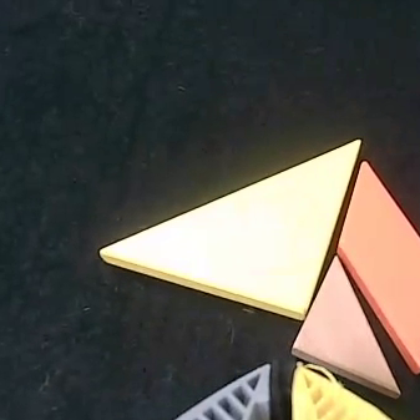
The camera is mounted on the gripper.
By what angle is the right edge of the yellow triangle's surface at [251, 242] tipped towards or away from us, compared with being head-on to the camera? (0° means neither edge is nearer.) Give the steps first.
Normal (right, down, forward): (-0.13, -0.50, -0.85)
Result: Towards by 4°.

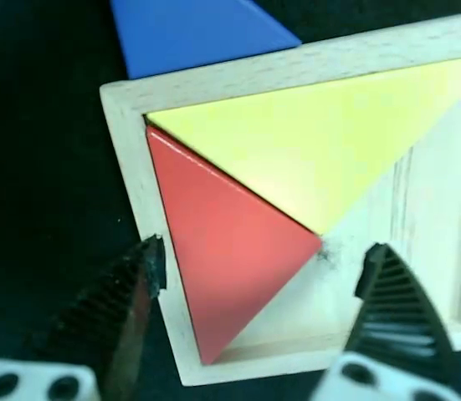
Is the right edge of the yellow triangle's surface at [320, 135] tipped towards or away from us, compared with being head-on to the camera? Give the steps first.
Normal (right, down, forward): (0.16, 0.40, -0.90)
Result: Away.

